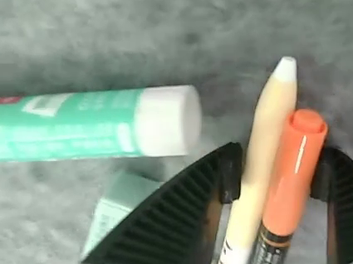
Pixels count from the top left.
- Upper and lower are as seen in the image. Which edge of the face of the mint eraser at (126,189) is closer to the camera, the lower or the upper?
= lower
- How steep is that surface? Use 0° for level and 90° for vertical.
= 71 degrees
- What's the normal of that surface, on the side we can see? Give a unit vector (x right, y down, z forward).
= x=0.11, y=-0.61, z=-0.79
